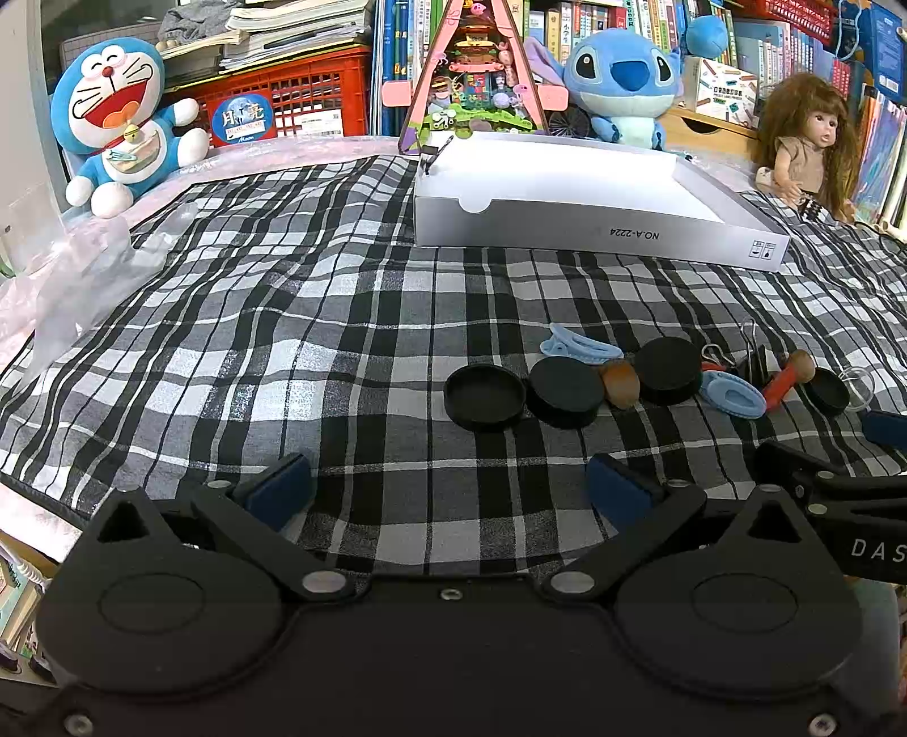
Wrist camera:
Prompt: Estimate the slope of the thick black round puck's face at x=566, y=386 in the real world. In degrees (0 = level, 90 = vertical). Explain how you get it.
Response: Normal (right, down, forward): x=0.04, y=-0.72, z=-0.69
Up: x=0.01, y=-0.71, z=-0.71
Result: 2 degrees

